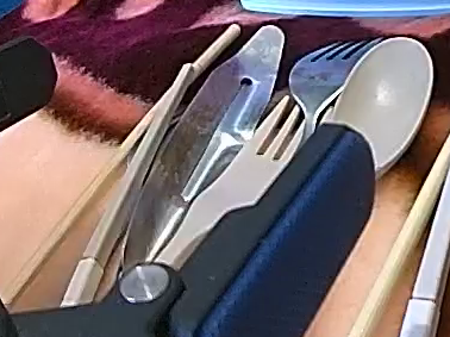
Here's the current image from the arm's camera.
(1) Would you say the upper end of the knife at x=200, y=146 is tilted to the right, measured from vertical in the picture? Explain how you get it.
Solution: Ends: upper x=280, y=28; lower x=128, y=267
Result: yep
